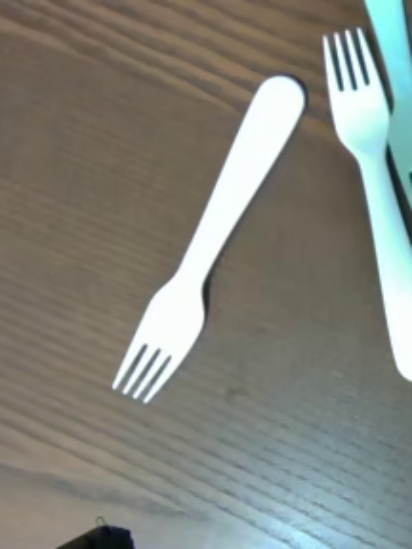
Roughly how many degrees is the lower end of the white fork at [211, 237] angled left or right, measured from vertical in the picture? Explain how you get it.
Ends: lower [133, 398]; upper [290, 77]
Result: left by 26°

